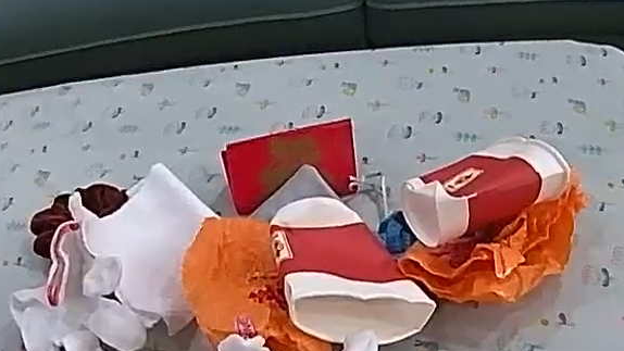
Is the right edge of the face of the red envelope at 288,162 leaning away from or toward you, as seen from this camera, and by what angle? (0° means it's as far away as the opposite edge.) 2 deg away
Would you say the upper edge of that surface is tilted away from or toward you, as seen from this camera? toward
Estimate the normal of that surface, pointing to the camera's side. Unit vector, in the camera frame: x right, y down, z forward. [0.06, 0.23, -0.97]
